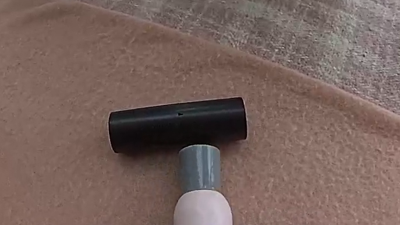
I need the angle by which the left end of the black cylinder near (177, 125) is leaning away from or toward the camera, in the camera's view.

3 degrees away from the camera

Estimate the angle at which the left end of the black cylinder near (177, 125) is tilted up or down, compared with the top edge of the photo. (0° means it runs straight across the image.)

6 degrees down

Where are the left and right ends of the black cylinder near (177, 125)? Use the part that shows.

(108, 132) and (246, 119)

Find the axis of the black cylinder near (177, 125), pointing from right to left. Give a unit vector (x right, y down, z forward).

(-1.00, 0.09, -0.01)

